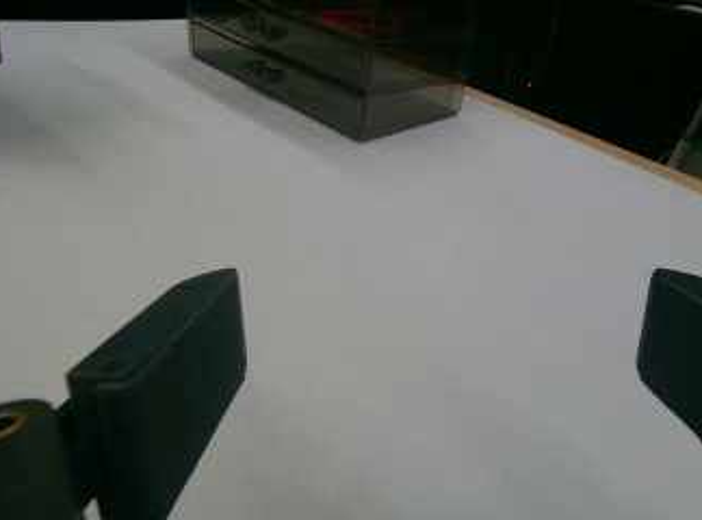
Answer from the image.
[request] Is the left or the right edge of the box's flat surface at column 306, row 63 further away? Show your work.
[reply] Normal (right, down, forward): [-0.70, 0.34, -0.63]
Result: left
